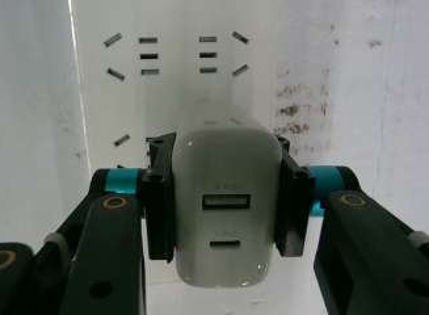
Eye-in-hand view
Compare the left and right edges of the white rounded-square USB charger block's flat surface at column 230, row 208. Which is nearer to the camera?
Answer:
left
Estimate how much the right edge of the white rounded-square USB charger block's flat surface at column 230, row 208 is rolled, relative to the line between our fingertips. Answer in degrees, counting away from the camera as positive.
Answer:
3
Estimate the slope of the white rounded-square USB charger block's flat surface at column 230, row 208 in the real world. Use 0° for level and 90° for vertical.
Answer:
5°
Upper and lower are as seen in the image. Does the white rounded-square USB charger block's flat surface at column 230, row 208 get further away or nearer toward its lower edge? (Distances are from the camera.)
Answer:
further away
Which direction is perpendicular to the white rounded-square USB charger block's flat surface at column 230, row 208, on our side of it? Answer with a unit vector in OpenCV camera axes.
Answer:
[0.14, 0.31, -0.94]
